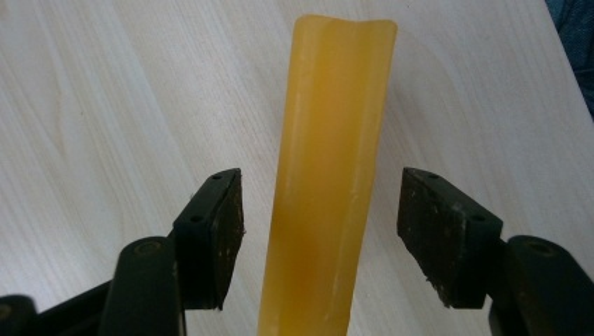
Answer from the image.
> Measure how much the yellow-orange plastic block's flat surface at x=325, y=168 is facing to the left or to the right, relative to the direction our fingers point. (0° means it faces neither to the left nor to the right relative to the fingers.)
Left by 8 degrees
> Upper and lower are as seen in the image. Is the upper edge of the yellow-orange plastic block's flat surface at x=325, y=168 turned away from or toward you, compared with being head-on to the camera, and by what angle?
Toward by 3 degrees
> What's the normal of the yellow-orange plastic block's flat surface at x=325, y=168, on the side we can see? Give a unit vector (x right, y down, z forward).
x=-0.14, y=0.04, z=-0.99
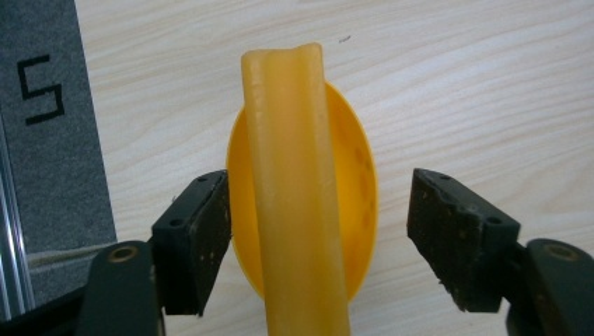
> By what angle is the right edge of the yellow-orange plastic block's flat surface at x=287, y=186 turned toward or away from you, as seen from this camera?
Toward by 3 degrees
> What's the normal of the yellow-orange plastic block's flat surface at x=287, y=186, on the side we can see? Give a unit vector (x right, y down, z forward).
x=-0.03, y=-0.04, z=-1.00
